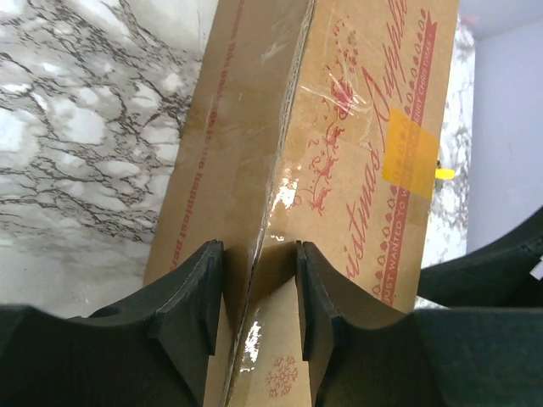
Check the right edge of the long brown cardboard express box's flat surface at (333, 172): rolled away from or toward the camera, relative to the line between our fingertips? away
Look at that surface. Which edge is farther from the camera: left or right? right
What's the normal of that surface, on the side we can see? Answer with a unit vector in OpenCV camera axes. x=0.61, y=0.02, z=-0.80
